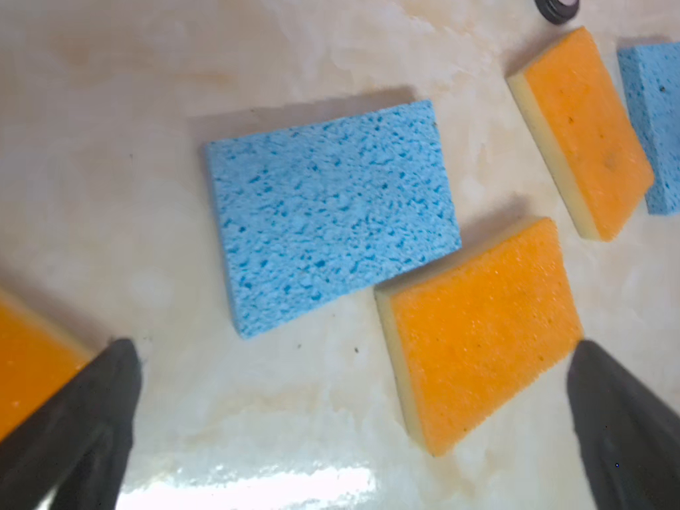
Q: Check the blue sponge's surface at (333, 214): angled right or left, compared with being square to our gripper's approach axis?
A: Right
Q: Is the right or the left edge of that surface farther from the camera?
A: Right
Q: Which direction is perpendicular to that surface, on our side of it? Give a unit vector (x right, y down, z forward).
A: [0.45, 0.12, -0.89]
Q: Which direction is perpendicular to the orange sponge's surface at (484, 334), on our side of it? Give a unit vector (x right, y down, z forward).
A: [0.43, 0.11, -0.90]
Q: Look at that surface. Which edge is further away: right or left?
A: Right
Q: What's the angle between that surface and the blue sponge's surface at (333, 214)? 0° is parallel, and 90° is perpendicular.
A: 1°
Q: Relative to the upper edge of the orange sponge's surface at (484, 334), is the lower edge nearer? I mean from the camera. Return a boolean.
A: False
